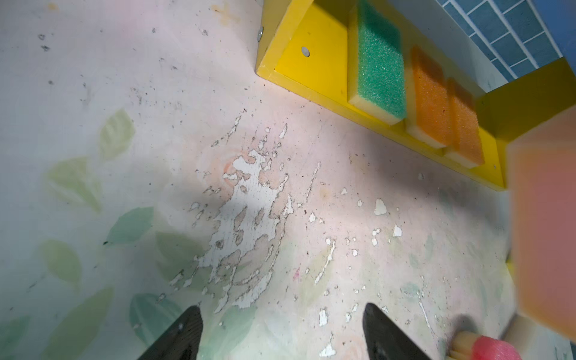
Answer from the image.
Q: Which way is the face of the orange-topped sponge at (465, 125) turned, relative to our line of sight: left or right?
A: right
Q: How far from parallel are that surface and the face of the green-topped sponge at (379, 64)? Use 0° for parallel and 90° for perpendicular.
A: 1 degree
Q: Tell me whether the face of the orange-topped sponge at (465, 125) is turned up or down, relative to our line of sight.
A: up
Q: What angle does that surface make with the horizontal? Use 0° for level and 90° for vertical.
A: 2 degrees
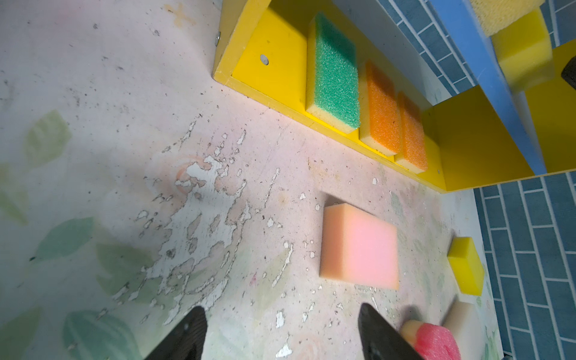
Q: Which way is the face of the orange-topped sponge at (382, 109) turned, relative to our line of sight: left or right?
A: right
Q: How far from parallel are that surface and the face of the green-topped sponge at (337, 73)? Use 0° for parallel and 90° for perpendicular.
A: 1 degree
